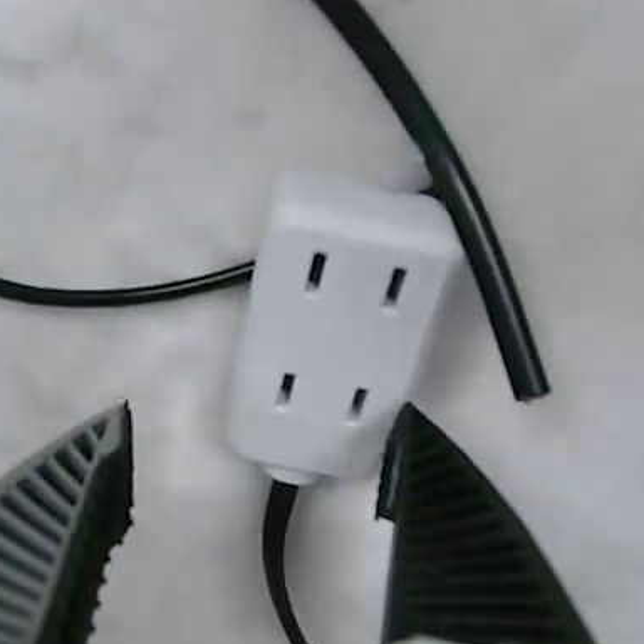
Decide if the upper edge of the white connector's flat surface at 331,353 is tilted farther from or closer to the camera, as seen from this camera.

closer

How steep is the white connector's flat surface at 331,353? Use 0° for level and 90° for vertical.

5°

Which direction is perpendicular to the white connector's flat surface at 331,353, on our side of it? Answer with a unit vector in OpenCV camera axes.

x=0.00, y=0.46, z=-0.89

